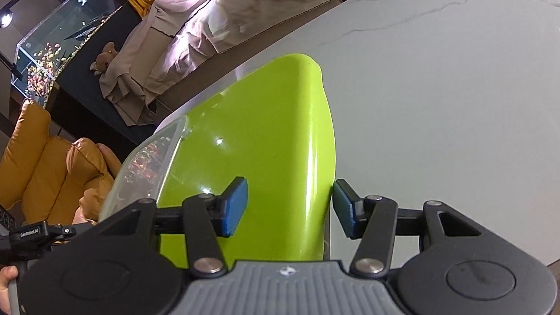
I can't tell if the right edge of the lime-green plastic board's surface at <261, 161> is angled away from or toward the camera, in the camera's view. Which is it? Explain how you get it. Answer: Normal (right, down, forward): x=-0.60, y=-0.48, z=-0.64
Result: Toward.
